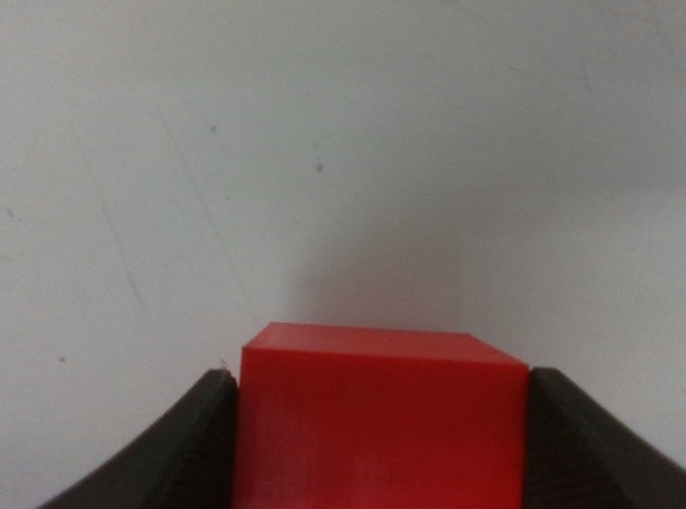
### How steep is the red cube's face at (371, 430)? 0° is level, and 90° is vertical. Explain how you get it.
Normal (right, down, forward): (0.04, -0.12, -0.99)
Up: (0.02, -0.05, -1.00)
Result: 4°.

